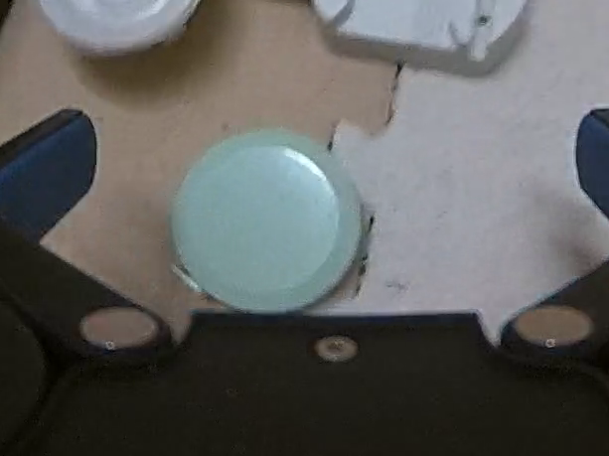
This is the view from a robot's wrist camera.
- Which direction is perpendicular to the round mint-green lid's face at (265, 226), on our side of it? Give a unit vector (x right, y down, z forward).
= (-0.11, -0.15, -0.98)
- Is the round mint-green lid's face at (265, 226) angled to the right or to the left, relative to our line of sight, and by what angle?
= 9 deg to the left.
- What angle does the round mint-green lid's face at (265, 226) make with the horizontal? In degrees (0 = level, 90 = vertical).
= 0 deg.
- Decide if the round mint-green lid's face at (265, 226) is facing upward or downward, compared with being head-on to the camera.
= Upward.
